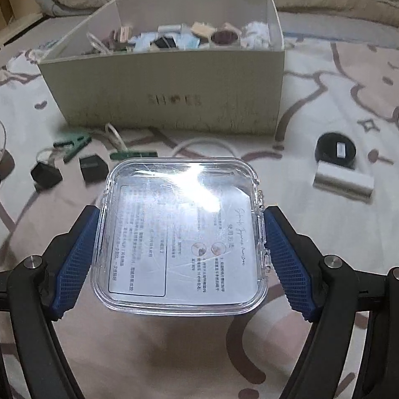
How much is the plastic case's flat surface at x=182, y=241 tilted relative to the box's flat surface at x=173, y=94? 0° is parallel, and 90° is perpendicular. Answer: 82 deg
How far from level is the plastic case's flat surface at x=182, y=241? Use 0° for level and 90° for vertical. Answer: 13 deg
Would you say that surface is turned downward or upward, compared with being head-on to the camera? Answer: up
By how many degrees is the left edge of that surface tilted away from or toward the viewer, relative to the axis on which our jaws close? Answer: 2 deg away
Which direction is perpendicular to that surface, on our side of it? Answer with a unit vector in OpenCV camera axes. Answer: x=0.02, y=-0.37, z=-0.93
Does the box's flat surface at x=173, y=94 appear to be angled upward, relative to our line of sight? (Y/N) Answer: N
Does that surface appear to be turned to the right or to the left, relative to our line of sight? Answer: left
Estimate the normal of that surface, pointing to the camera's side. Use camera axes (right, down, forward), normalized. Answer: x=-0.17, y=0.85, z=-0.49
